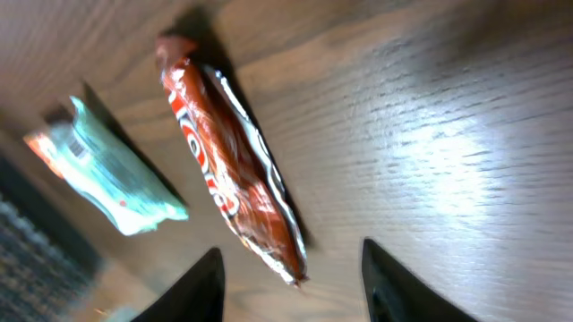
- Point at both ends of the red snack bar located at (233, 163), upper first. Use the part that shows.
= (164, 35) and (299, 283)
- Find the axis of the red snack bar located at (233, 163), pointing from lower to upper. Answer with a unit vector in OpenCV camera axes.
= (-0.38, -0.83, -0.41)
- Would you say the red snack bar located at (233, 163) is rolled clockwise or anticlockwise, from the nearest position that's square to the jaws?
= anticlockwise
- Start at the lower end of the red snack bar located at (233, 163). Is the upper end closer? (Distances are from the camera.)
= yes
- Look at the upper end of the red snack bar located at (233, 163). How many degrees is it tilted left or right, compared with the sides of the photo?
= left by 29°
